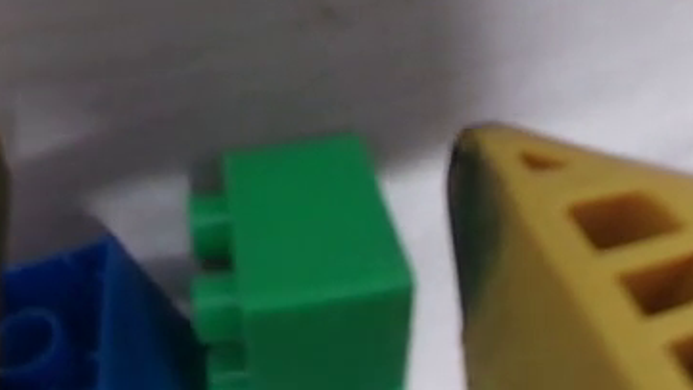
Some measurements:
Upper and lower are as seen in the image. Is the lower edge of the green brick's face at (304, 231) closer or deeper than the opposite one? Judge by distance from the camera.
closer
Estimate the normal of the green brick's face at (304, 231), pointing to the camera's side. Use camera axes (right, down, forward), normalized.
(-0.08, -0.78, -0.62)
